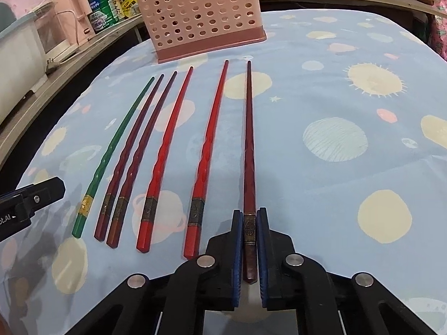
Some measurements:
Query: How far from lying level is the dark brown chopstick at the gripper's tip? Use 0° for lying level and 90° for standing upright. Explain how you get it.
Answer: Ends: upper 248,61; lower 250,284
Axis, lower to upper (right, down, forward): [0.07, -0.77, 0.63]
Up: [-0.26, -0.61, -0.75]
Result: 1 degree
